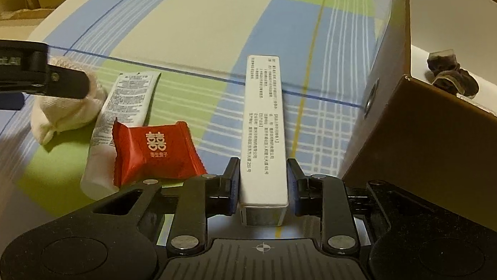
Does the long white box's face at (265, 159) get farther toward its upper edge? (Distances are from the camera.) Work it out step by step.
Normal (right, down, forward): (0.00, -0.57, -0.82)
Result: yes
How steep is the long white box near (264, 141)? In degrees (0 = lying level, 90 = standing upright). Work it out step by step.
Ends: upper (264, 55); lower (264, 226)
Axis, lower to upper (right, down, forward): (0.04, -0.82, 0.58)
Up: (0.01, -0.54, -0.84)
Result: 3°
